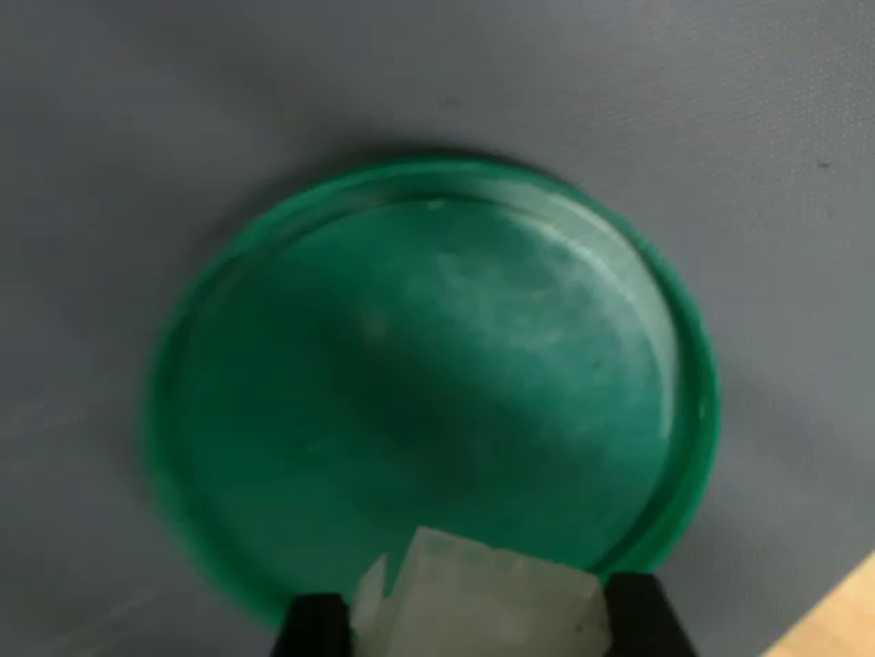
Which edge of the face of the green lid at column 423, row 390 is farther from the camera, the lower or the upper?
The lower edge.

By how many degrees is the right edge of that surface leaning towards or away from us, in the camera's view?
0°.

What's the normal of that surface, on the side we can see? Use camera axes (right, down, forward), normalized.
(0.02, 0.37, -0.93)

